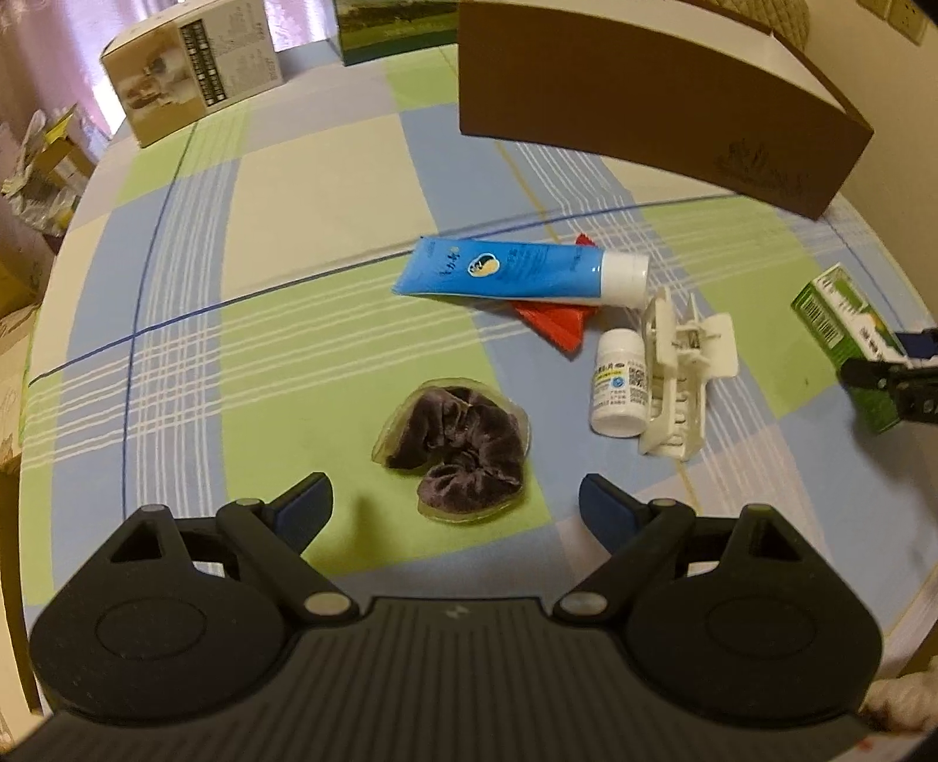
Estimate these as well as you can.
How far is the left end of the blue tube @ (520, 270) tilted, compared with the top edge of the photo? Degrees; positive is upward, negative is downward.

4

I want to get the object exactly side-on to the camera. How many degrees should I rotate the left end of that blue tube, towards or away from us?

Turn it 30 degrees towards us.

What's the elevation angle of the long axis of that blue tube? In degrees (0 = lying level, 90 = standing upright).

24 degrees.

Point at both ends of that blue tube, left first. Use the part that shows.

(392, 266) and (646, 281)

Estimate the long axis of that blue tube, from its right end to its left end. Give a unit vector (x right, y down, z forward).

(-0.83, -0.18, 0.53)

